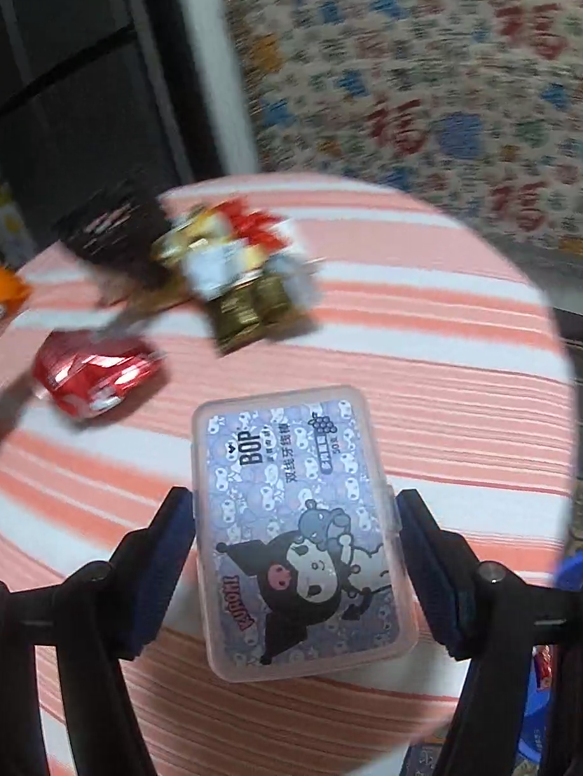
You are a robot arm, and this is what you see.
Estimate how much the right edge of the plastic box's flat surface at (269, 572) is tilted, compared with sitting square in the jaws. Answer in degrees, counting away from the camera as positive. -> -3
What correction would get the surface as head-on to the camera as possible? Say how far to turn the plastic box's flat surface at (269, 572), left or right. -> Turn it right by 6°.
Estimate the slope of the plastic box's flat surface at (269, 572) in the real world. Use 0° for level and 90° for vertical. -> 7°.
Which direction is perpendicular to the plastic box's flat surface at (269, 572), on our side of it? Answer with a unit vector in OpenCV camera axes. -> (-0.06, -0.50, -0.86)
